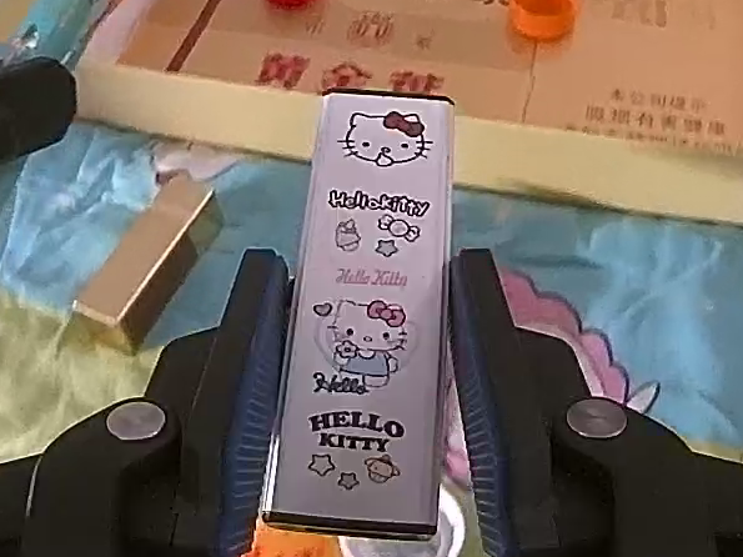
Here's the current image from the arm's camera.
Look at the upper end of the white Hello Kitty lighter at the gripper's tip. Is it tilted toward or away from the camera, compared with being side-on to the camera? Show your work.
Ends: upper column 386, row 94; lower column 351, row 535
Axis, lower to upper (right, down, forward): x=0.07, y=-0.91, z=0.41
Result: away

